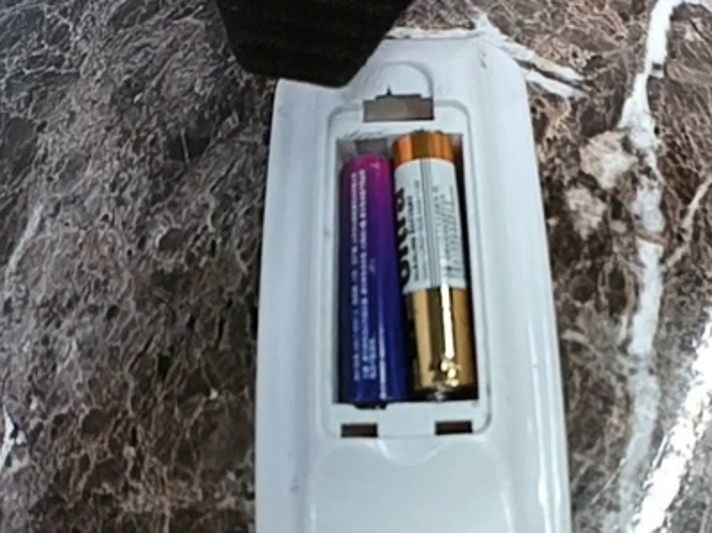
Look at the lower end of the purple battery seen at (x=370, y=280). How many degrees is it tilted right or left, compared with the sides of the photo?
Right by 2°.
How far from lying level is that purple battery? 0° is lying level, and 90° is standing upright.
1°.
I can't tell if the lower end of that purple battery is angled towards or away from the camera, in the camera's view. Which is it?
Towards.
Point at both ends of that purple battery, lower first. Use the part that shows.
(x=375, y=405) and (x=366, y=156)
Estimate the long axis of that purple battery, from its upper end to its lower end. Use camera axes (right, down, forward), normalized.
[0.02, 0.93, -0.36]
